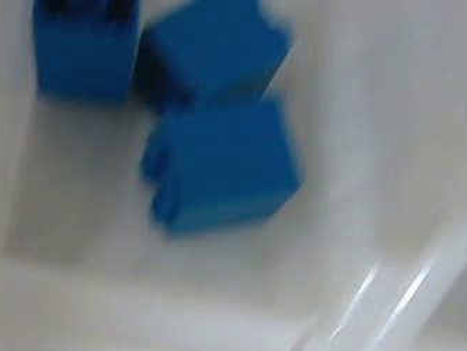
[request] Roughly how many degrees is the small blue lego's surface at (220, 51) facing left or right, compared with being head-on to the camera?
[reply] right by 18°
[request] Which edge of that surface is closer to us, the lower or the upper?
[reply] lower
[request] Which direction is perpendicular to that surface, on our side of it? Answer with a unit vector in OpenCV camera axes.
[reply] (0.29, -0.39, -0.87)
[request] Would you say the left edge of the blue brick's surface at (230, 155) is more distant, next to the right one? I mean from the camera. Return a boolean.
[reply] false
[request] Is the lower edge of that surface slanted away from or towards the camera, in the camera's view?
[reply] towards
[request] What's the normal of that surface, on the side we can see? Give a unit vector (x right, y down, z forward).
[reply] (0.31, -0.39, -0.87)
